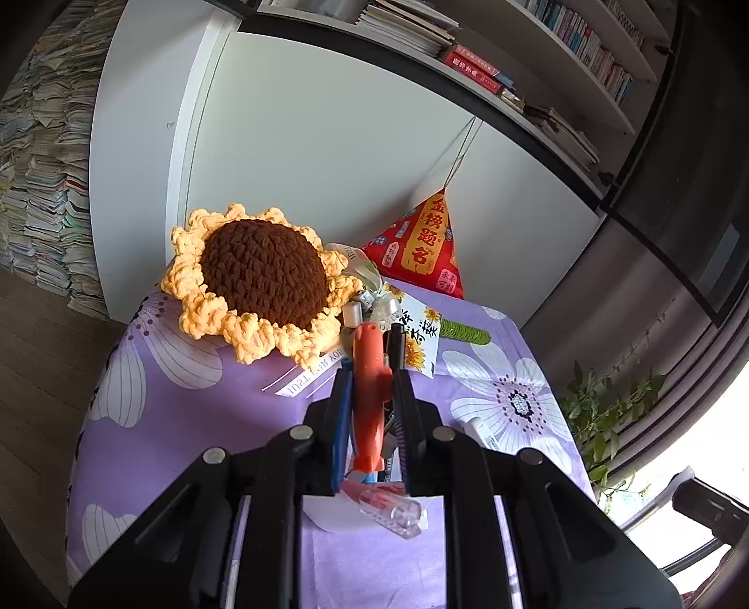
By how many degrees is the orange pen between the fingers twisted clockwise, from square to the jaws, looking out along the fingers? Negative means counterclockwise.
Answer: 0
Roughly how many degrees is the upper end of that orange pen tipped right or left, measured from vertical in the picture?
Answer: 0 deg
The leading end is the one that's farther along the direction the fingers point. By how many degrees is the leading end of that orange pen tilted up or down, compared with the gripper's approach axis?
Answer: up by 54 deg
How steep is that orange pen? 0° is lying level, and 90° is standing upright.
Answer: 27 deg
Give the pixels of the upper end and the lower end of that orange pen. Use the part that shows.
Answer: (369, 322) and (369, 474)
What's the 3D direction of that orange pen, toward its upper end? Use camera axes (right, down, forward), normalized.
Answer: x=0.00, y=-0.93, z=0.36
